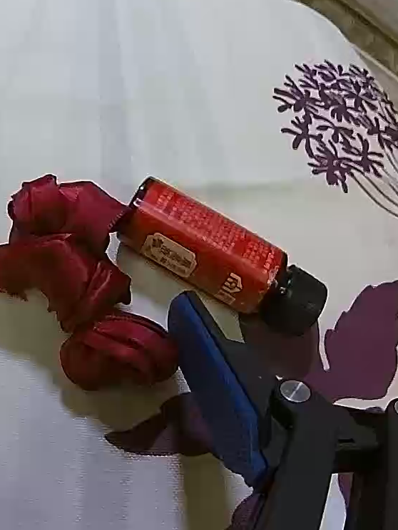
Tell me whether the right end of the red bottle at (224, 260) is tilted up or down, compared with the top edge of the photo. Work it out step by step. Ends: right (317, 318); left (129, 204)
Result: down
